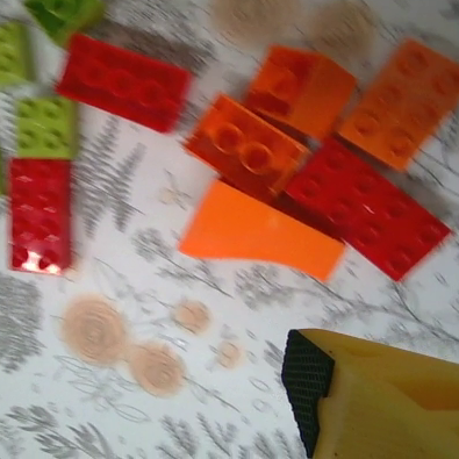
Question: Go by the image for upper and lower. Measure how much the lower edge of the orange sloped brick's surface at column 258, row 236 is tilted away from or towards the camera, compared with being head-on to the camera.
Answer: 12° away.

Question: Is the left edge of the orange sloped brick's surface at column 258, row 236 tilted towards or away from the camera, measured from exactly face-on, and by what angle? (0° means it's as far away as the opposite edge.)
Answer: 1° away.

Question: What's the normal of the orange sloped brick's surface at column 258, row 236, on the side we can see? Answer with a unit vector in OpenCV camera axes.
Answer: x=-0.07, y=0.20, z=-0.98

